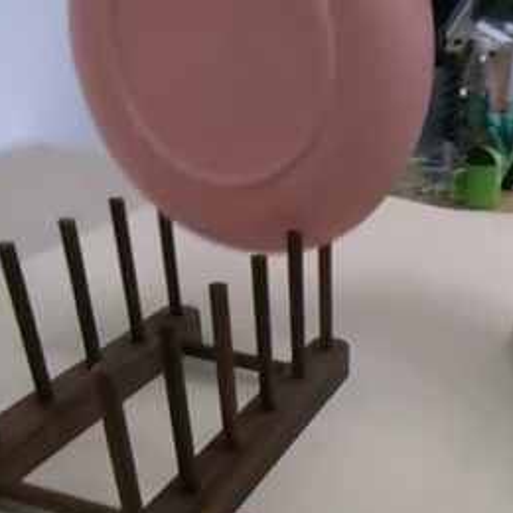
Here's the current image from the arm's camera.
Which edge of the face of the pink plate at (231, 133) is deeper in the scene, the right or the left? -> the left edge
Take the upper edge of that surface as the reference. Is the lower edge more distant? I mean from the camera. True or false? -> true
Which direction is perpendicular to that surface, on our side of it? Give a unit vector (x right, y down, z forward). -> x=-0.51, y=0.30, z=-0.81
